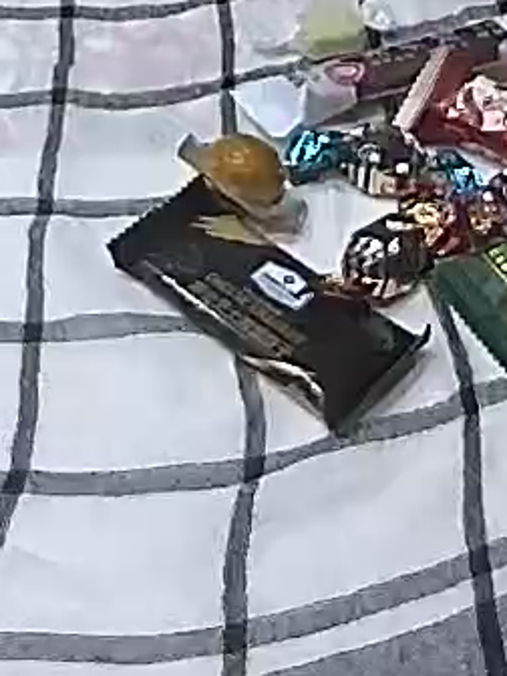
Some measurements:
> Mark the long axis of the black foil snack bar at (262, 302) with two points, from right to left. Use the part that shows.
(386, 396) and (140, 204)
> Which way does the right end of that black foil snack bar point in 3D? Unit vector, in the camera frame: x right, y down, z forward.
x=0.70, y=0.58, z=-0.42
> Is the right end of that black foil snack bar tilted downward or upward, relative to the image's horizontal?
down
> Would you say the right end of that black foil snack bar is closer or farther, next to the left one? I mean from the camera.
closer
